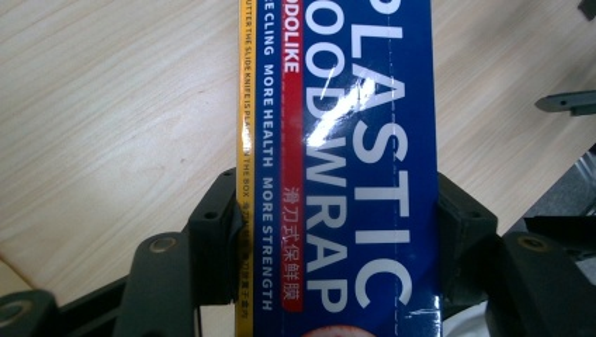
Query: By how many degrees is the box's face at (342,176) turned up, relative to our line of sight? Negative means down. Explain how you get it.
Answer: Normal (right, down, forward): (0.01, -0.13, -0.99)
Result: 6
